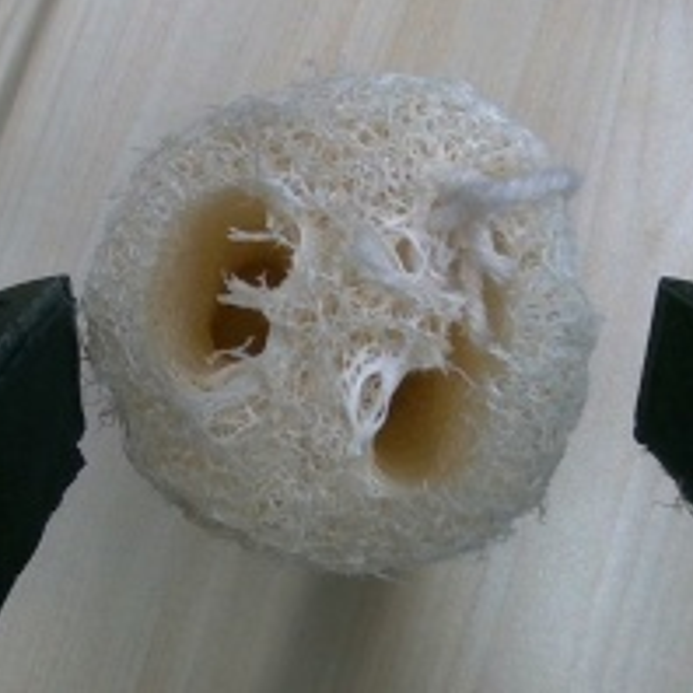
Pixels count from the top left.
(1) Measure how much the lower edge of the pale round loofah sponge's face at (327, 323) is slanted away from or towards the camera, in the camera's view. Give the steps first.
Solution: Normal (right, down, forward): x=-0.16, y=0.12, z=-0.98
Result: 6 deg away from the camera
